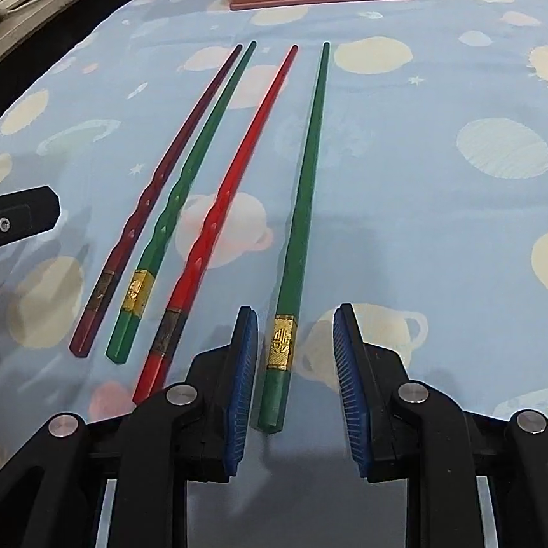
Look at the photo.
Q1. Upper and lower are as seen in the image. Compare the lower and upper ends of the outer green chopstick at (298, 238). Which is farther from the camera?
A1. Upper

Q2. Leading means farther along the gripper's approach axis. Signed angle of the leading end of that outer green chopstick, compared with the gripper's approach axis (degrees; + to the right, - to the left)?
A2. 9

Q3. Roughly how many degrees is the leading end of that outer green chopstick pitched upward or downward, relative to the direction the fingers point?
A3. 37 degrees up

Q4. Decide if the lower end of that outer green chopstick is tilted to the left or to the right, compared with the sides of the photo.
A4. Left

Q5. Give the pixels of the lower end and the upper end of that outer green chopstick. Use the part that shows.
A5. (269, 433) and (326, 43)

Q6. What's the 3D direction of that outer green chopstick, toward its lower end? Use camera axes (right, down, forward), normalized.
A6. x=-0.15, y=0.85, z=-0.50

